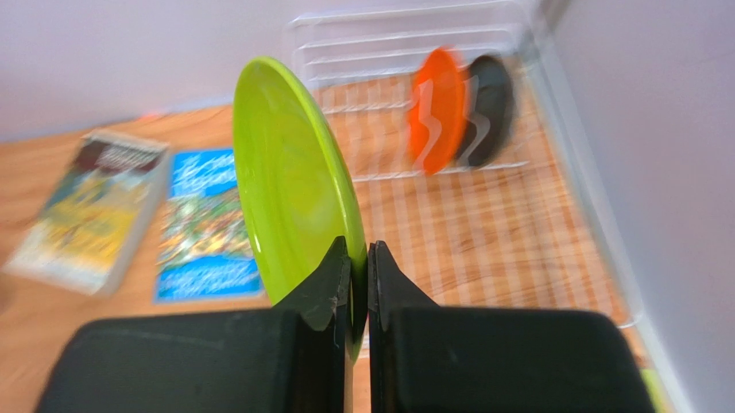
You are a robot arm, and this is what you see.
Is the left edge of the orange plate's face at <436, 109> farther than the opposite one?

Yes.

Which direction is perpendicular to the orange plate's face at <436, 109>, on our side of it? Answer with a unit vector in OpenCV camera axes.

x=-0.95, y=-0.05, z=-0.32

